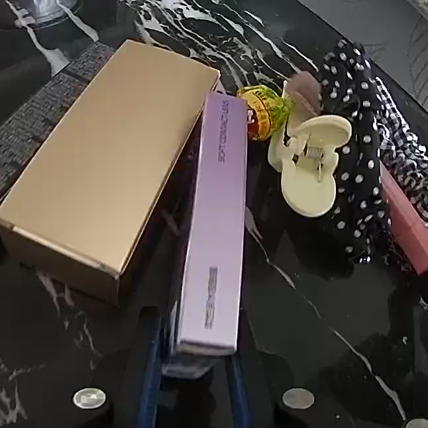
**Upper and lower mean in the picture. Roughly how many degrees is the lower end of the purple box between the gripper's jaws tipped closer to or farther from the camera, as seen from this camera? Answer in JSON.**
{"direction": "closer", "degrees": 31}

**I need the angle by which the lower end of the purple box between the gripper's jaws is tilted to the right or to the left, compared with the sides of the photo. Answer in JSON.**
{"direction": "left", "degrees": 6}

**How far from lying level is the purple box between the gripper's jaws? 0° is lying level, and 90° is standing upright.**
2°

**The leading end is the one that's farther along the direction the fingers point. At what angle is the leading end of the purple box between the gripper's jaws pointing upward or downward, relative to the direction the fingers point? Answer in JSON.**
{"direction": "up", "degrees": 45}

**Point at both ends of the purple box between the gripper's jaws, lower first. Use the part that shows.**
(199, 379) and (229, 94)

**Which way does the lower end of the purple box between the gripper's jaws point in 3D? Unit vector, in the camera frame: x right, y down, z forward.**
x=-0.09, y=0.86, z=-0.50

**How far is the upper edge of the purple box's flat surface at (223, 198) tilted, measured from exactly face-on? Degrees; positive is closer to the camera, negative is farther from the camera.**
-33

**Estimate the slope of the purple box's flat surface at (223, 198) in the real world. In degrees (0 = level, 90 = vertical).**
2°

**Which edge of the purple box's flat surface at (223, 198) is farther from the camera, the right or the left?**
right

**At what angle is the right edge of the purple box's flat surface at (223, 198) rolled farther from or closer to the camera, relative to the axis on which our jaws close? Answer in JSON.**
{"direction": "farther", "degrees": 7}

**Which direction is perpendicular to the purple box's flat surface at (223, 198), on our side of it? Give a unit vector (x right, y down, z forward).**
x=0.19, y=-0.50, z=-0.84

